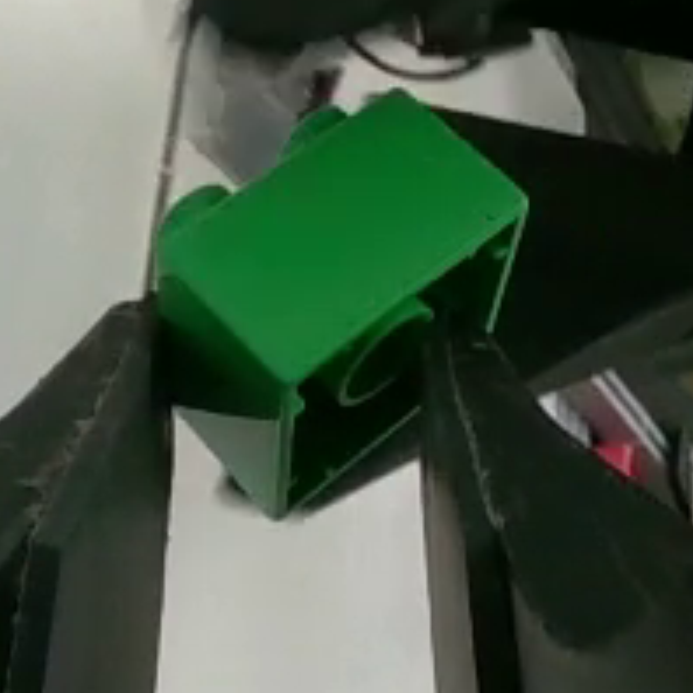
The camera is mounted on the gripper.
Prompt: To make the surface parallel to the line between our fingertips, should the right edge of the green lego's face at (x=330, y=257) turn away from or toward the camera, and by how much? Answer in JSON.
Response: {"turn": "toward", "degrees": 3}

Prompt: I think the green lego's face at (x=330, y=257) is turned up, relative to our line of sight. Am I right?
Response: yes

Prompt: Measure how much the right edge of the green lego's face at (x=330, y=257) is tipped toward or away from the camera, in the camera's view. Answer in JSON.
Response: {"direction": "away", "degrees": 2}

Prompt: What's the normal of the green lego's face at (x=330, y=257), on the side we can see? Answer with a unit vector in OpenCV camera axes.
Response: x=0.04, y=-0.41, z=-0.91

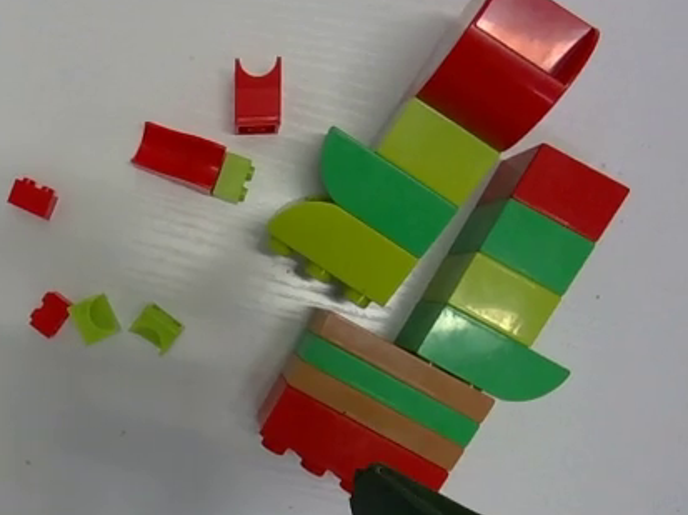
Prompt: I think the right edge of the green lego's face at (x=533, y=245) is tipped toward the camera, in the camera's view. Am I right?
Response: no

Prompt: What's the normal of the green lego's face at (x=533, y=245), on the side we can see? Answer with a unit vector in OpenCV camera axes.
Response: x=0.16, y=-0.02, z=-0.99

